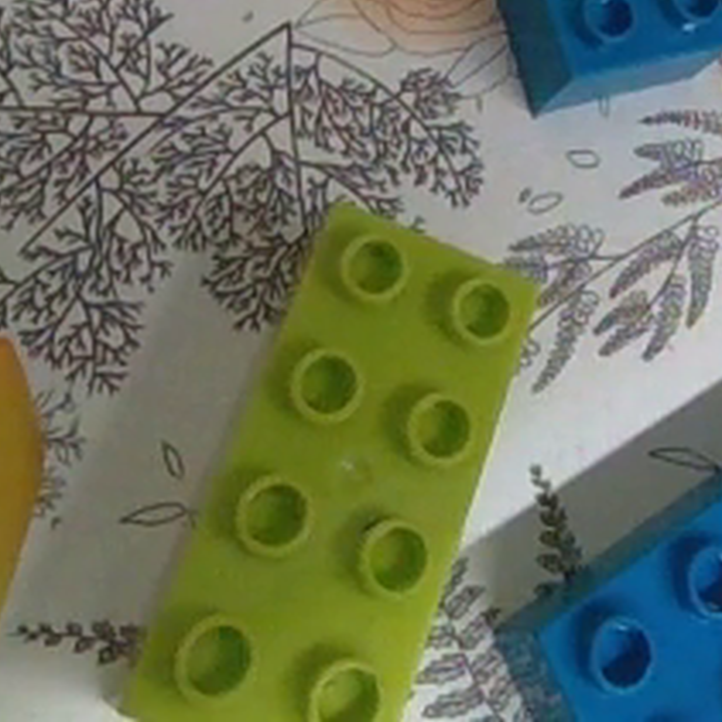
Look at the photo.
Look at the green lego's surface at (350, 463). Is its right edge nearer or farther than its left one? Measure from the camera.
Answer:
farther
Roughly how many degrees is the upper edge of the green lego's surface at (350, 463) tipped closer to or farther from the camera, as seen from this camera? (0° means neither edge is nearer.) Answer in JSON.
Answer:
{"direction": "farther", "degrees": 5}
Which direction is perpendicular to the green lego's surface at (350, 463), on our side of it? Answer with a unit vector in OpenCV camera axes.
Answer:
[0.20, -0.14, -0.97]
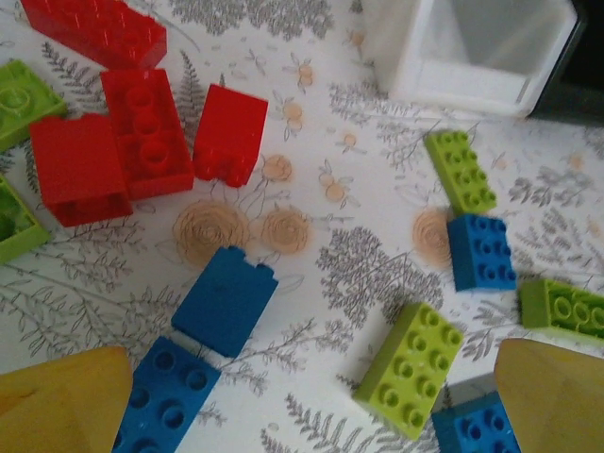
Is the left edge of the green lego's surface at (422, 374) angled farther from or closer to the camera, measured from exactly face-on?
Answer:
closer
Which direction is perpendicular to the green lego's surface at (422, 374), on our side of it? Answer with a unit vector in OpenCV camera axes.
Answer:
[0.30, -0.33, -0.89]
